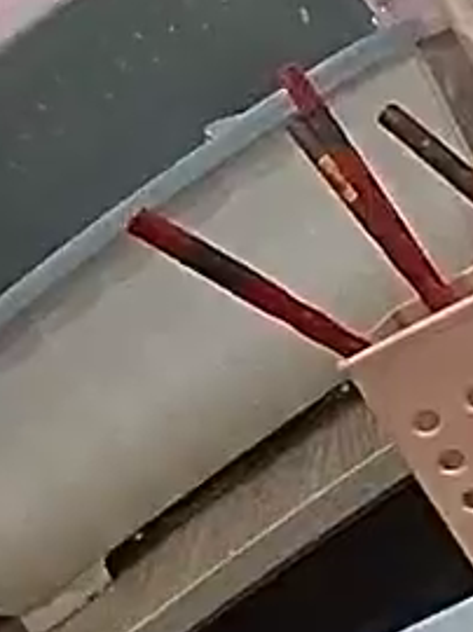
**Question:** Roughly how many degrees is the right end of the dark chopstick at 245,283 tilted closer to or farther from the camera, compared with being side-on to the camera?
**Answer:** Farther by 5°

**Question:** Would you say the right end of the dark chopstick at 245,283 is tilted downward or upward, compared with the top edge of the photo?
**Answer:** Down

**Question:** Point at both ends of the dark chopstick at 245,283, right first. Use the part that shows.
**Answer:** 360,351 and 131,216

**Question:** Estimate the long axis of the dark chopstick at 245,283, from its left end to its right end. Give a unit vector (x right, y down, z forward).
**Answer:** [0.85, 0.51, 0.10]

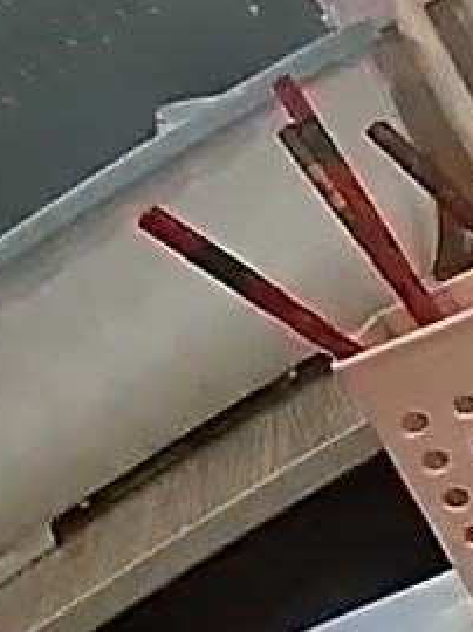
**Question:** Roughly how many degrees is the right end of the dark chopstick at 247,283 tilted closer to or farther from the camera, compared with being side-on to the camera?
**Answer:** Farther by 9°

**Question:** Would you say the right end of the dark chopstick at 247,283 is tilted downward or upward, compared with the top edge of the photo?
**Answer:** Down

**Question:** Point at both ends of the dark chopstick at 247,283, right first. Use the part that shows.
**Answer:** 355,357 and 140,210

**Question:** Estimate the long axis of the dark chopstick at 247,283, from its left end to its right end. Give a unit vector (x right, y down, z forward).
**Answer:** [0.81, 0.56, 0.15]

